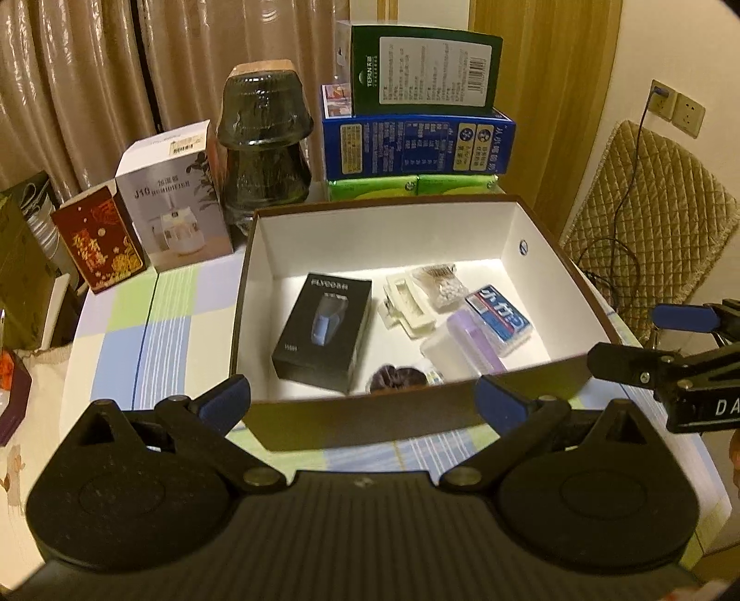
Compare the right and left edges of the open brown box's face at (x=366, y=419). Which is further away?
right
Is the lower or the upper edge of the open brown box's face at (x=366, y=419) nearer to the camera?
upper
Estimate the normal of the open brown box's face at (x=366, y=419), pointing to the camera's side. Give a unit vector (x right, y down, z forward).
[0.13, 0.75, -0.64]
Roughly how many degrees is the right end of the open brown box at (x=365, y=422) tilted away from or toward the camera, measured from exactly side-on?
0 deg
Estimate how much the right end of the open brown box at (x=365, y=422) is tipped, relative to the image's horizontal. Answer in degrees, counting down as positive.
-8
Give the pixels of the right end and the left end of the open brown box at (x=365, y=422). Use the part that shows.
(x=485, y=400) and (x=244, y=433)
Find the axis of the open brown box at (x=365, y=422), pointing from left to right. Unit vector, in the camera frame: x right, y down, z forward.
[0.99, -0.13, 0.05]
